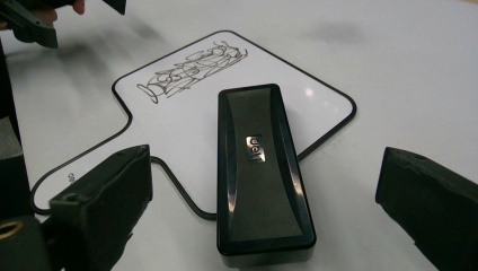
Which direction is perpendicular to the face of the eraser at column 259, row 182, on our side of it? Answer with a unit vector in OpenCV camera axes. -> [-0.12, -0.64, -0.76]
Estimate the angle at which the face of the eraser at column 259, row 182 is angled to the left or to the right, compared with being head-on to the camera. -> 4 deg to the left
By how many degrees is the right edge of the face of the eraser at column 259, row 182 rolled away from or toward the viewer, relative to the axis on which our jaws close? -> 8 deg toward the viewer
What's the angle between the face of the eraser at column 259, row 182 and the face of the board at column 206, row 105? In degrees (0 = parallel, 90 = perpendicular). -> 1 deg
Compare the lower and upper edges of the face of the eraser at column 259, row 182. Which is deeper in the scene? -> the upper edge
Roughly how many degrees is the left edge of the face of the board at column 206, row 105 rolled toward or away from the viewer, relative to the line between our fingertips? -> 7 deg away from the viewer
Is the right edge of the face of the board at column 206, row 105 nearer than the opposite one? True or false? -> true
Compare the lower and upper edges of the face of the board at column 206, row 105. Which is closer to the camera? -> the lower edge
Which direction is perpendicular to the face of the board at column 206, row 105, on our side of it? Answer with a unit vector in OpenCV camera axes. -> [-0.12, -0.63, -0.77]
